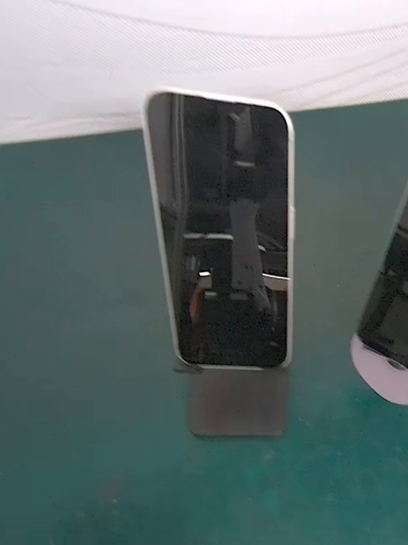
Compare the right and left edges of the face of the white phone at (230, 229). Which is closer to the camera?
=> right
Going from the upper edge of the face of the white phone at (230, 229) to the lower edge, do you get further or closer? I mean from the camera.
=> further
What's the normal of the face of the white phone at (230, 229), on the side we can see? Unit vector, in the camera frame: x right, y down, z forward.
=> [-0.20, 0.39, -0.90]
